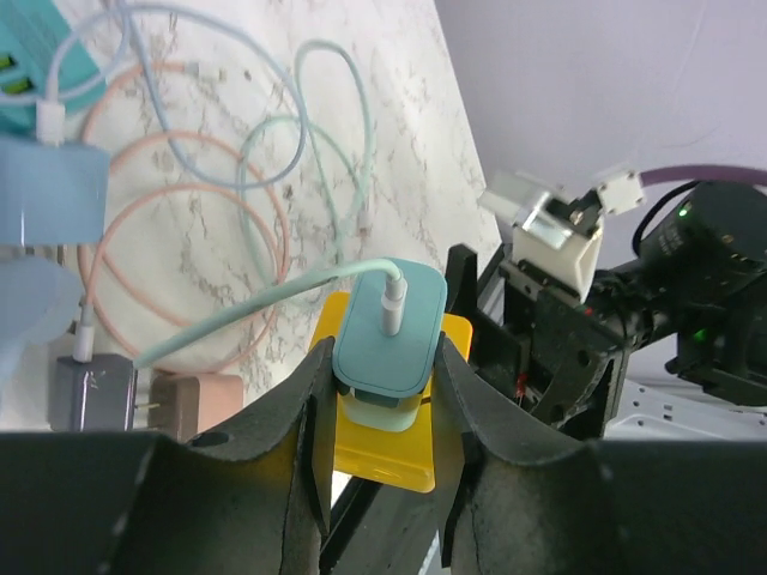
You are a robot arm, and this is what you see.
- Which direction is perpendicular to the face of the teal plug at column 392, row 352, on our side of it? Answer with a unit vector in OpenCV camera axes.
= [0.03, -0.48, -0.87]
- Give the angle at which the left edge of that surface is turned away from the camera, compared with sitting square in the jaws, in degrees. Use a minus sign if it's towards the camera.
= -2
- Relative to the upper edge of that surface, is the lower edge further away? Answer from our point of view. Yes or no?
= No
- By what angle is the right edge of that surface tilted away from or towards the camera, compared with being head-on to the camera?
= 3° away from the camera
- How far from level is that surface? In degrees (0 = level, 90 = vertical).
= 56°
